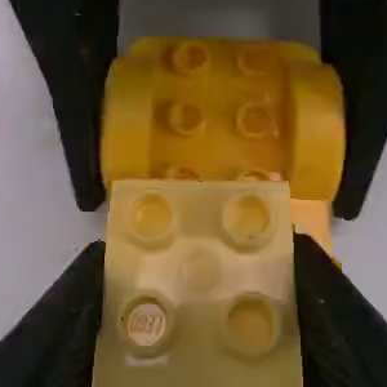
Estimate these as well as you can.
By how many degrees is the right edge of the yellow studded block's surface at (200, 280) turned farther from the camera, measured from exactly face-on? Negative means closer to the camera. 0
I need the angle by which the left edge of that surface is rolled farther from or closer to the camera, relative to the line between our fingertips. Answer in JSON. {"direction": "none", "degrees": 0}
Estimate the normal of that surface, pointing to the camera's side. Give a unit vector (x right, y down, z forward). x=-0.02, y=-0.28, z=-0.96
